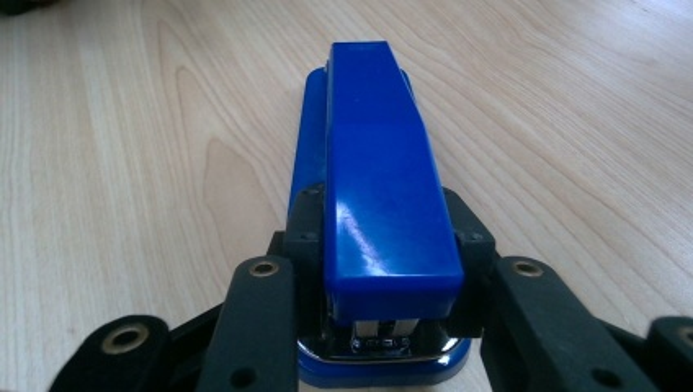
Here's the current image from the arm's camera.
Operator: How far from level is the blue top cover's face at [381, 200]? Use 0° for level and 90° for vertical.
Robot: 6 degrees.
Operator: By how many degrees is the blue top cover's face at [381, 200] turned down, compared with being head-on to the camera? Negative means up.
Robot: -39
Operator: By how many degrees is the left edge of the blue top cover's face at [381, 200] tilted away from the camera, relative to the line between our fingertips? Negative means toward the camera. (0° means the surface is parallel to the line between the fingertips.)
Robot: 0
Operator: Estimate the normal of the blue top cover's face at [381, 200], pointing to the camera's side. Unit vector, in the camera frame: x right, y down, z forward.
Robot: (0.00, -0.64, -0.77)
